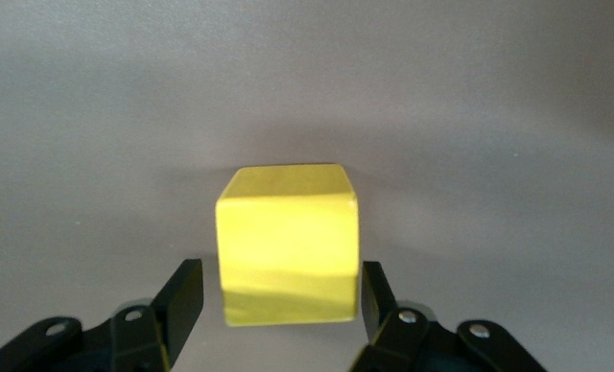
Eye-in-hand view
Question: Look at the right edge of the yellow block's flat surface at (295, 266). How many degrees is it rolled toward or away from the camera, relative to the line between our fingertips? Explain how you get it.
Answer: Normal (right, down, forward): x=0.04, y=0.26, z=-0.96
Line between the fingertips: x=1.00, y=-0.01, z=0.00
Result: 2 degrees away.

